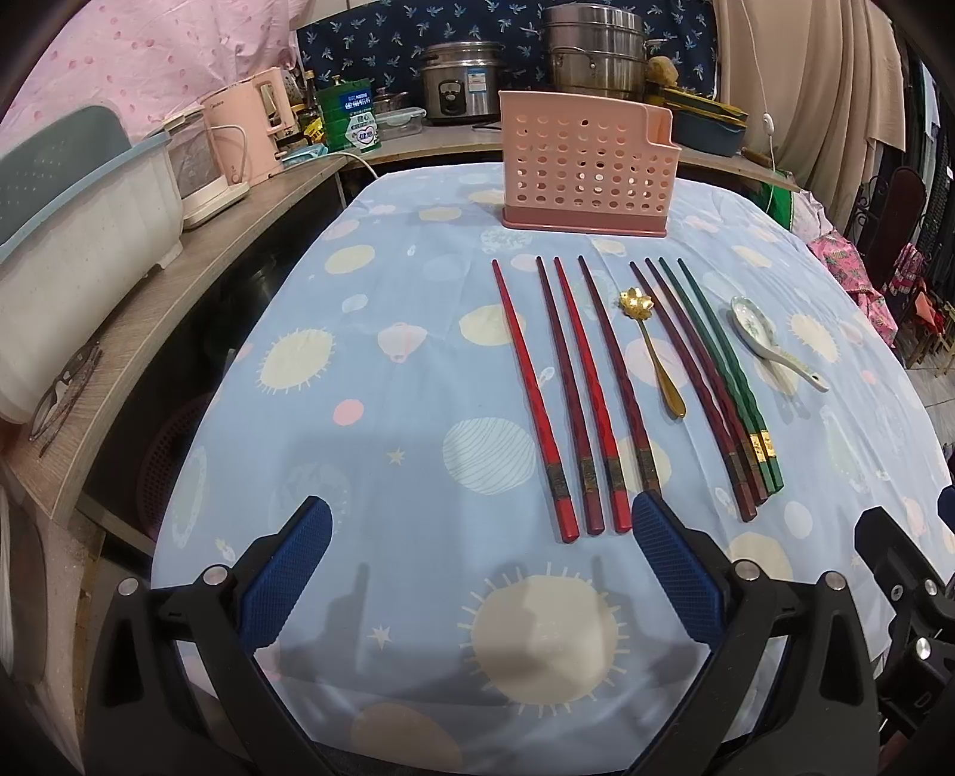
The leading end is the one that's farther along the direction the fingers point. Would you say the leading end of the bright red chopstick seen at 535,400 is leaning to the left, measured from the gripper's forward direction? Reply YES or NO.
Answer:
YES
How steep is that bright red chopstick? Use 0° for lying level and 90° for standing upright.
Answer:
0°.
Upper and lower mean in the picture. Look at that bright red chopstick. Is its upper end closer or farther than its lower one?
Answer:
Farther.
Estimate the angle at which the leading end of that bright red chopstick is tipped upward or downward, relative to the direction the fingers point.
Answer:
Upward by 34°.
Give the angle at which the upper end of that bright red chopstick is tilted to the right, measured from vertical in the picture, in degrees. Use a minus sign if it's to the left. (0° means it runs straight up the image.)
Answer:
-16
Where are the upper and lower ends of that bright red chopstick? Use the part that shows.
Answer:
493,260 and 572,542
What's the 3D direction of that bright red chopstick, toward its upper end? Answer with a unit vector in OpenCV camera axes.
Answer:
[-0.12, -0.75, 0.65]
